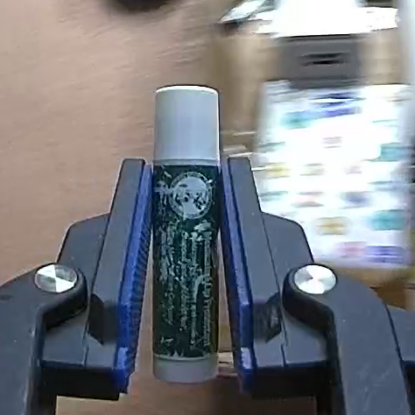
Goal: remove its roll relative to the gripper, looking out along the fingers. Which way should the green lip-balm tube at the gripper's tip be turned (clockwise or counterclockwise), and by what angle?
turn it CW by 1 degree
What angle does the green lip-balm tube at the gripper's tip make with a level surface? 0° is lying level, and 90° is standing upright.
15 degrees
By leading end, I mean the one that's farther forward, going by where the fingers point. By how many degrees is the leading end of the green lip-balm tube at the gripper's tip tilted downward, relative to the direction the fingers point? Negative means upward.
-57
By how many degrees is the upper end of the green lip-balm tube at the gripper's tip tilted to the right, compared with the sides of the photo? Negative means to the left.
-1
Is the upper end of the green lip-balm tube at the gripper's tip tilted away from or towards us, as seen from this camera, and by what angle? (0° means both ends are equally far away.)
towards by 3 degrees
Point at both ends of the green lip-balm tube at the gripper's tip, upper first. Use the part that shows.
[184, 86] and [187, 383]
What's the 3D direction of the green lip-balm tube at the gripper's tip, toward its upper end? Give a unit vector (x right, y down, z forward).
[-0.02, -1.00, 0.01]
